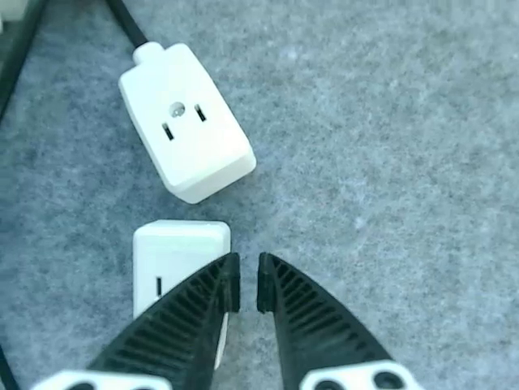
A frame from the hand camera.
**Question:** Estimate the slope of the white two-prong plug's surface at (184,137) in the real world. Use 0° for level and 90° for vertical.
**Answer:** 7°.

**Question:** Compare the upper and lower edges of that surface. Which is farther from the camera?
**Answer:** The upper edge.

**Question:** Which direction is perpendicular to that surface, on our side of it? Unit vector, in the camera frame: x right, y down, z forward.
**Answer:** x=-0.09, y=-0.17, z=-0.98

